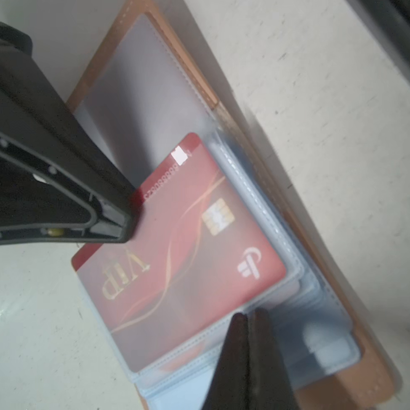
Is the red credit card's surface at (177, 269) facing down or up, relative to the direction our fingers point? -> up
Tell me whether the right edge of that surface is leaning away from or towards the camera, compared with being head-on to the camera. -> towards the camera
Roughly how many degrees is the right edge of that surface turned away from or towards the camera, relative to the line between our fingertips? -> 24° towards the camera
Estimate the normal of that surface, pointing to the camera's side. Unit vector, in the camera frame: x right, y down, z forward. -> (-0.47, 0.19, -0.86)
